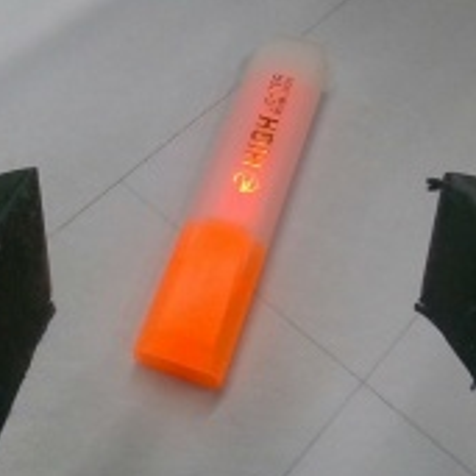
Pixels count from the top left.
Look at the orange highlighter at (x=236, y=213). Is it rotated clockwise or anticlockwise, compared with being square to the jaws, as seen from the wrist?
clockwise

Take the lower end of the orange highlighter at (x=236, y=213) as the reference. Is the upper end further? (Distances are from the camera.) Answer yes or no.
yes

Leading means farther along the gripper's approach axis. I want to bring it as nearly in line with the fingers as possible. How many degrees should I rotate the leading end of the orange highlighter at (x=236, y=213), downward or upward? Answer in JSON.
{"turn": "down", "degrees": 45}

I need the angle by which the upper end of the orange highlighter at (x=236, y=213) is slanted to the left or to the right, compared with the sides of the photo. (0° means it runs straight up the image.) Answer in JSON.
{"direction": "right", "degrees": 22}

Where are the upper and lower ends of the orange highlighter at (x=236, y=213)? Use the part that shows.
(x=304, y=41) and (x=171, y=374)

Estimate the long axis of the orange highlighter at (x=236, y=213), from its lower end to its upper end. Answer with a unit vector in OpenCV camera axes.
[0.31, -0.81, 0.50]

